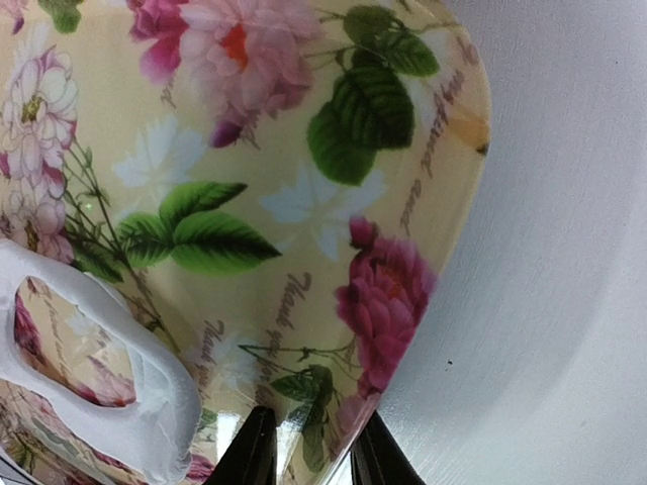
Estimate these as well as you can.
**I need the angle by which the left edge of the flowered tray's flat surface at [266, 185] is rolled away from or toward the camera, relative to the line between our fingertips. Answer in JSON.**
{"direction": "away", "degrees": 6}

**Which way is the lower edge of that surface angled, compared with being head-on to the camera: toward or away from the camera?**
Away

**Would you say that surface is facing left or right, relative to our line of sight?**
Left

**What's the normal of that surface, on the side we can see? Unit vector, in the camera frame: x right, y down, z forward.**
(-0.09, 0.34, -0.94)

